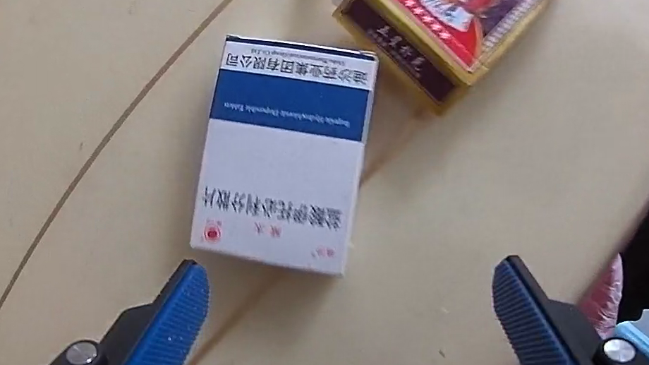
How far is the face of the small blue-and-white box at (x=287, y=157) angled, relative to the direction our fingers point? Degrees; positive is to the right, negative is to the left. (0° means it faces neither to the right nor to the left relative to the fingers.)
0

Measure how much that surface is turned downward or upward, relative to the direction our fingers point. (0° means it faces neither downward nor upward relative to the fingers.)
upward by 19°

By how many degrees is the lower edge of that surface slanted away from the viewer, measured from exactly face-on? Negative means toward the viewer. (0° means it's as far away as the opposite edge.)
-3

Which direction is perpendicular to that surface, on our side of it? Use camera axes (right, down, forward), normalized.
(-0.05, 0.00, -1.00)

